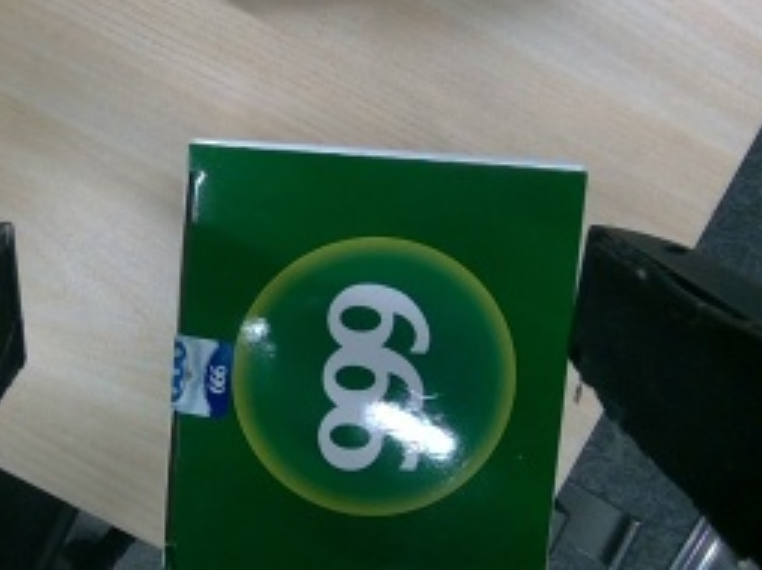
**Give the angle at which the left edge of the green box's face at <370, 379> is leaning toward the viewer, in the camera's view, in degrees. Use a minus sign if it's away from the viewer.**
10

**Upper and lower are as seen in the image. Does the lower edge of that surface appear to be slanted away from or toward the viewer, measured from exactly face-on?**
away

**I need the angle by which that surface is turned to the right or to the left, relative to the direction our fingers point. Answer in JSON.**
{"direction": "left", "degrees": 2}

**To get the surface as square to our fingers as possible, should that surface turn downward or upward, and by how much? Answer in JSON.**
{"turn": "down", "degrees": 14}

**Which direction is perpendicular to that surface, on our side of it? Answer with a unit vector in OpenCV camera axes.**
x=0.18, y=0.18, z=-0.97

